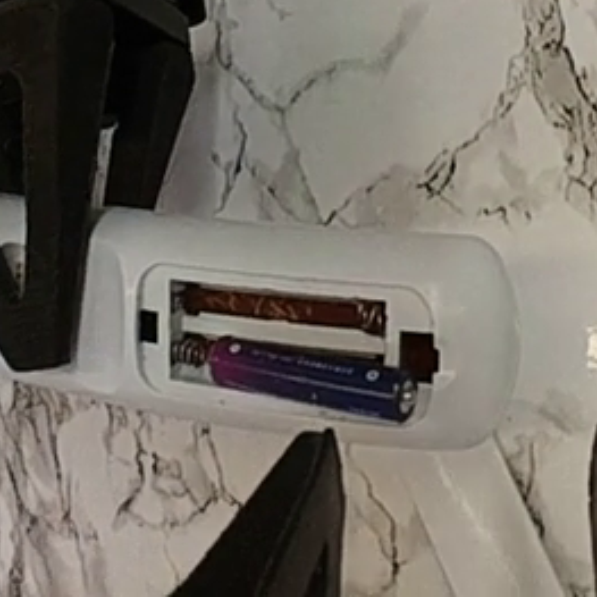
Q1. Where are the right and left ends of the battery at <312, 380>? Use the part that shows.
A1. <416, 400> and <208, 355>

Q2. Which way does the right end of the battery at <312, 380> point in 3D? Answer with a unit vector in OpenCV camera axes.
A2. [0.92, 0.17, -0.35]

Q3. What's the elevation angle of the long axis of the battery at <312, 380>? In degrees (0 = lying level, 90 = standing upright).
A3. 10 degrees

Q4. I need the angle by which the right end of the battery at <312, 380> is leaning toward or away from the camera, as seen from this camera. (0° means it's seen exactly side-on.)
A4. 19 degrees toward

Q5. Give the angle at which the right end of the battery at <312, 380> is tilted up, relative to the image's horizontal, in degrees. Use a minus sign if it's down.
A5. -12

